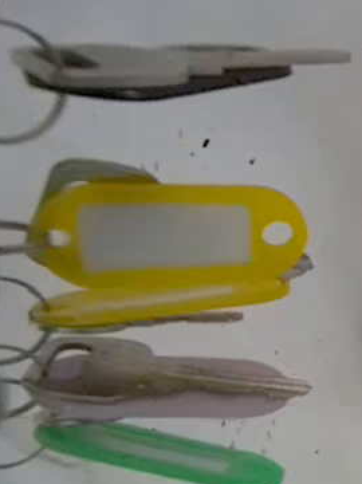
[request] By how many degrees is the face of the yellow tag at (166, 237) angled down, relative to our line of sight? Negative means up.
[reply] 0
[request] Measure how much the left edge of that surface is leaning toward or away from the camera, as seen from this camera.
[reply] 4 degrees toward the camera
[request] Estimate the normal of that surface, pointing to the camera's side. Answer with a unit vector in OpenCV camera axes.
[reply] (0.08, 0.00, -1.00)
